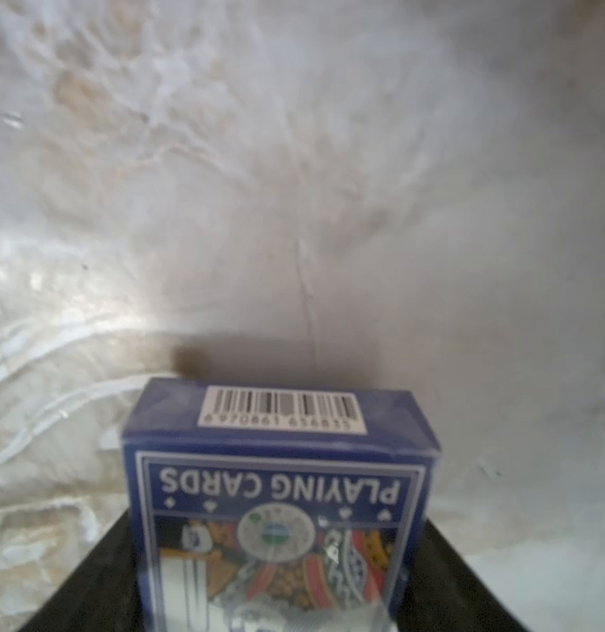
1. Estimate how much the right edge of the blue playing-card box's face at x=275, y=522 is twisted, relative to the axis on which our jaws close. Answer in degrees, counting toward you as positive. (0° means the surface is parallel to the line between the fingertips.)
0
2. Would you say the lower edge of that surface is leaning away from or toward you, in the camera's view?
away from me
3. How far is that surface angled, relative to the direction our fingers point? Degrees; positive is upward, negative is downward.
6
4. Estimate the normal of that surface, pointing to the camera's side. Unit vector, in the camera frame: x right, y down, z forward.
[0.07, 0.35, -0.93]
